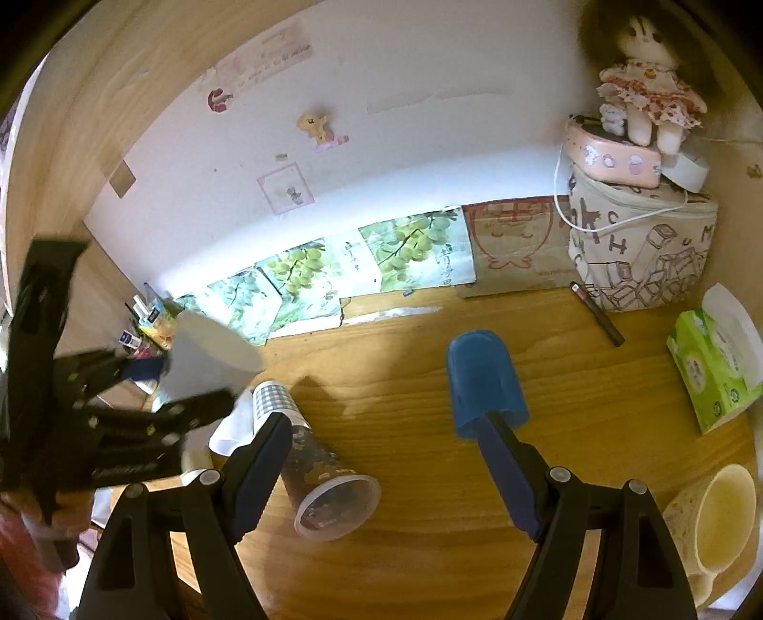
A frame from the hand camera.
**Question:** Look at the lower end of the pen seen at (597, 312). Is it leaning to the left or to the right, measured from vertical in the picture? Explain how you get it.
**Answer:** Ends: lower (621, 345); upper (572, 281)
Result: to the right

